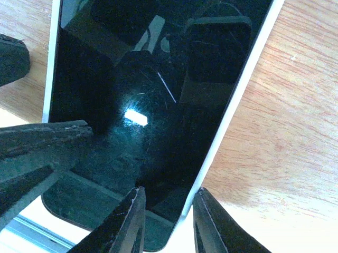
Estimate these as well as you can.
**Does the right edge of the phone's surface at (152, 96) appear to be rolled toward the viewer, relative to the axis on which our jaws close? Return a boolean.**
True

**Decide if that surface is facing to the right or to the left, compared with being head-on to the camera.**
To the left.

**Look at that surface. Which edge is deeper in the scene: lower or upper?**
The lower edge.

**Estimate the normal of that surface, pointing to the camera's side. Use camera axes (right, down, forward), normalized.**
(-0.16, 0.30, -0.94)

